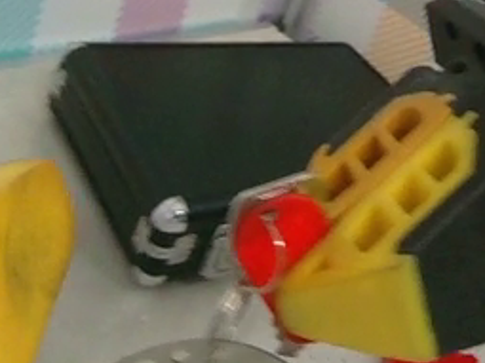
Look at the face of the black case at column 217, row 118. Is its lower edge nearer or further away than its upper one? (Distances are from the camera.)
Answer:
nearer
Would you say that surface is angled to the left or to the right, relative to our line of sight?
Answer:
to the right
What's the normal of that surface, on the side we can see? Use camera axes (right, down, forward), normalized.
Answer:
x=0.29, y=-0.77, z=-0.58
